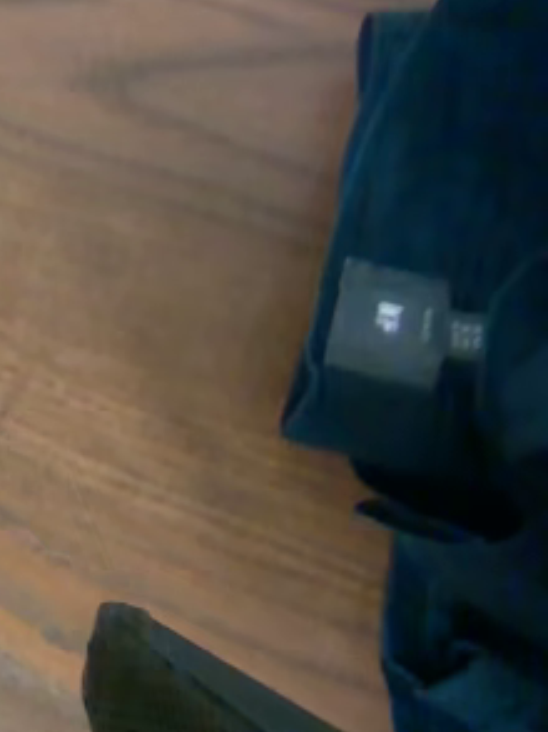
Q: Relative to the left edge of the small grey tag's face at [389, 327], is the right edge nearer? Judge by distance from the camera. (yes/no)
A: no
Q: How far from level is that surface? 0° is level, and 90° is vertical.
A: 6°
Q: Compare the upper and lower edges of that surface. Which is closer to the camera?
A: lower
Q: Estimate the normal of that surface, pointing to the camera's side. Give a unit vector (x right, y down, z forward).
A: x=0.22, y=-0.40, z=-0.89
